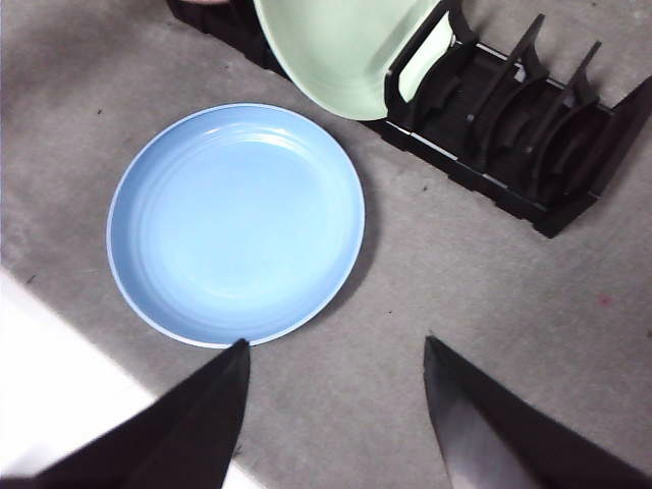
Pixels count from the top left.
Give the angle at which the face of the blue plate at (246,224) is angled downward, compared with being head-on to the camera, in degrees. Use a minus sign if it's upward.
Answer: -20
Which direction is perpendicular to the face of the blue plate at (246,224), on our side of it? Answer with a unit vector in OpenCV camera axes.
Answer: [-0.07, -0.29, -0.96]
